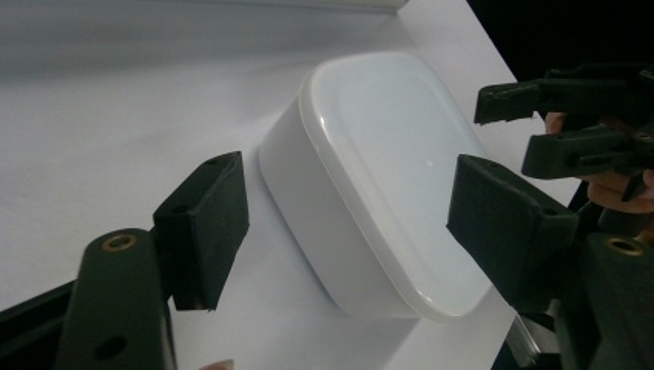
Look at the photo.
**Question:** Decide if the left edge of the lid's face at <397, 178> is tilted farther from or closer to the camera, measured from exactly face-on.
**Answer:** Closer.

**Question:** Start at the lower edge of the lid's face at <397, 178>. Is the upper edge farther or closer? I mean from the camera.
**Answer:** Farther.

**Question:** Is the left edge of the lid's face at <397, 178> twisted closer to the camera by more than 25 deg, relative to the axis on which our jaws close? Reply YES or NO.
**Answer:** YES

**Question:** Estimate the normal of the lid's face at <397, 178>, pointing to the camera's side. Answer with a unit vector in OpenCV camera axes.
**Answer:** [0.57, -0.37, -0.73]

